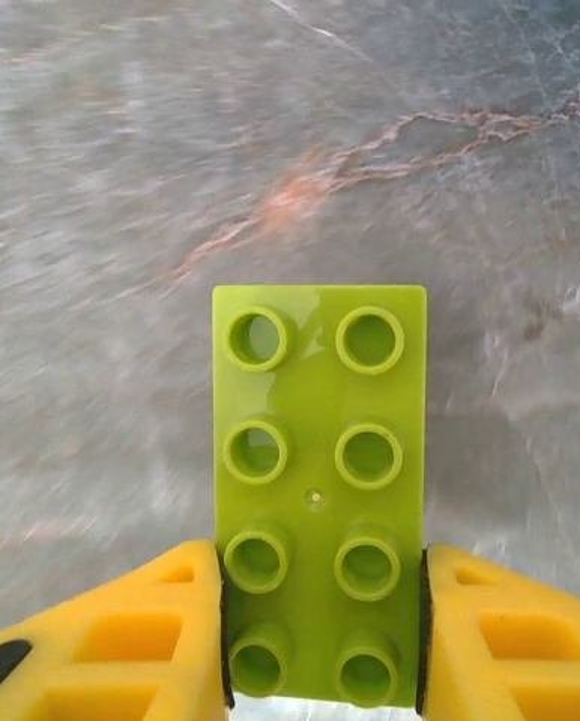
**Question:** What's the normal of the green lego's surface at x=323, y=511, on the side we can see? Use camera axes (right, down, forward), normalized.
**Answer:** x=-0.21, y=0.04, z=-0.98

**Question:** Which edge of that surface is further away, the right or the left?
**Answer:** the left edge

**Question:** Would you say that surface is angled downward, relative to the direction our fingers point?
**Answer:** no

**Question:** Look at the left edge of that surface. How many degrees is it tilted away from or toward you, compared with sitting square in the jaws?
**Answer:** away from me by 8°

